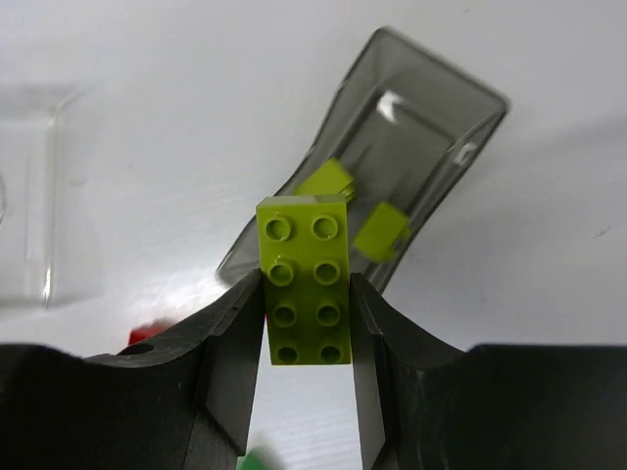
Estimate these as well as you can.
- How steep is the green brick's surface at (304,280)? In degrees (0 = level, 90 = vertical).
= 14 degrees.
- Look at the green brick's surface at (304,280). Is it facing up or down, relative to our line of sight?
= Down.
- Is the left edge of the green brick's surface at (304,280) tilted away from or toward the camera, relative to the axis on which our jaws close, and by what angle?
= 1 degree away.
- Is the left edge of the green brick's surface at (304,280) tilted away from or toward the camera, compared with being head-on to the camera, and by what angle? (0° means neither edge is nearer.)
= 4 degrees away.
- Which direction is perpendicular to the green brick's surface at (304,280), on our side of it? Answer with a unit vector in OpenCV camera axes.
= x=-0.05, y=0.21, z=-0.98
